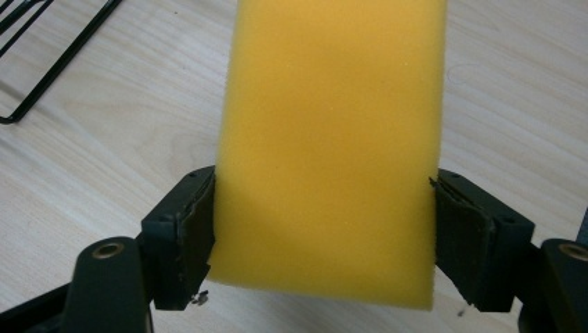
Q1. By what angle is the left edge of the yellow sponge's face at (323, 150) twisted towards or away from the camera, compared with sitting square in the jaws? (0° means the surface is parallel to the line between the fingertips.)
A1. 3 deg away from the camera

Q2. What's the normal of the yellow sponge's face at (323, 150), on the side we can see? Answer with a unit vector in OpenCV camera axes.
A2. (-0.05, -0.06, -1.00)

